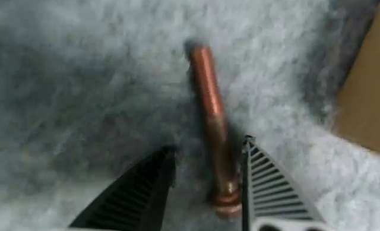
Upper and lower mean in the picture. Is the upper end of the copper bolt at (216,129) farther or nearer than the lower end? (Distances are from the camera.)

nearer

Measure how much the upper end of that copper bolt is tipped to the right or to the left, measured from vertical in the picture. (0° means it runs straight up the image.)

left by 11°

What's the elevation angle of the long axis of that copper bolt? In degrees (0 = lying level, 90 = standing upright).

1°

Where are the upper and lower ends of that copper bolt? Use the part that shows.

(200,46) and (233,217)

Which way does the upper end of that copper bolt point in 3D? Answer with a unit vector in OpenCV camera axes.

[-0.20, -0.97, -0.17]

